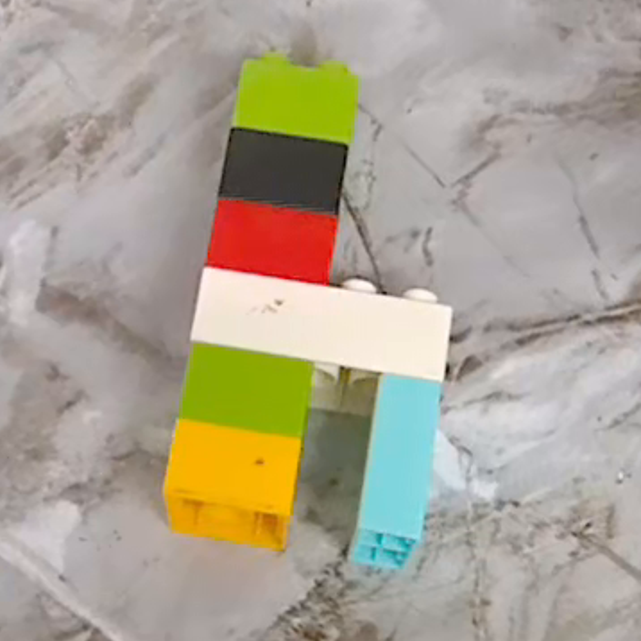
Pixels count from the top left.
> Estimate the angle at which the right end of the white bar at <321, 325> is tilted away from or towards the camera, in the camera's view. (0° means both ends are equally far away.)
2° away
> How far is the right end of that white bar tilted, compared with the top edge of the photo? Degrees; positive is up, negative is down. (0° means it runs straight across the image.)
-9
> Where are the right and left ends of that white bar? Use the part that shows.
<449, 346> and <194, 304>
